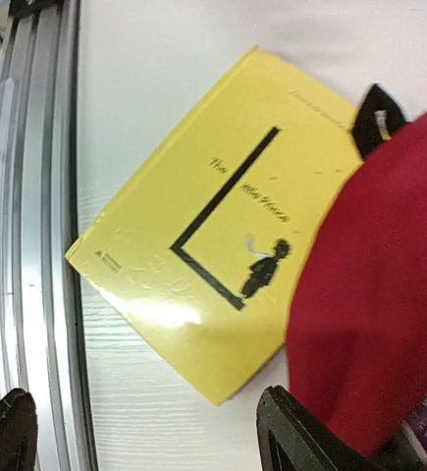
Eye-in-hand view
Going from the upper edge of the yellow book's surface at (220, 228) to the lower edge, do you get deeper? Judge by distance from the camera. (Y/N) N
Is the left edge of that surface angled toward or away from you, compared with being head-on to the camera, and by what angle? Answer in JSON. {"direction": "away", "degrees": 5}
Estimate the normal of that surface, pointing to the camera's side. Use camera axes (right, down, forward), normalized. x=-0.11, y=-0.17, z=-0.98
